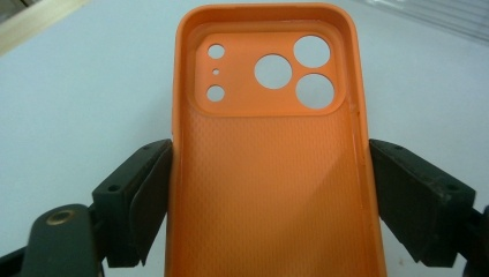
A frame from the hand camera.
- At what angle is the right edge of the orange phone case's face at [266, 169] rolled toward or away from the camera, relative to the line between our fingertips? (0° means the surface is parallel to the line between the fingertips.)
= Toward the camera by 1°.
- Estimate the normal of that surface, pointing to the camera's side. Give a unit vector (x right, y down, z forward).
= x=-0.02, y=-0.21, z=-0.98
